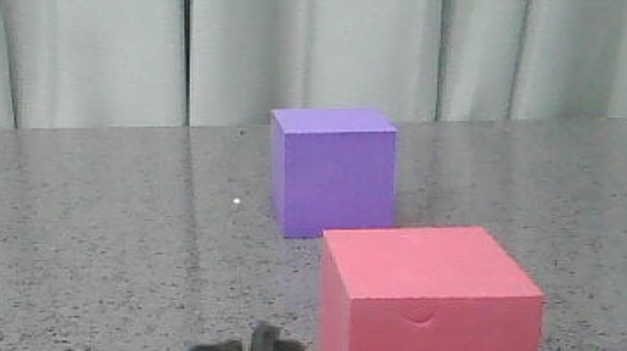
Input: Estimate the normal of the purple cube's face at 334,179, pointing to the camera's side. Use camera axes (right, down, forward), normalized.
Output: [0.15, 0.29, -0.94]
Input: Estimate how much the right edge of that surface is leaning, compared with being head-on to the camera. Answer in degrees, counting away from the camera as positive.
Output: 11
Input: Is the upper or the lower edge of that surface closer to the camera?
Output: the upper edge
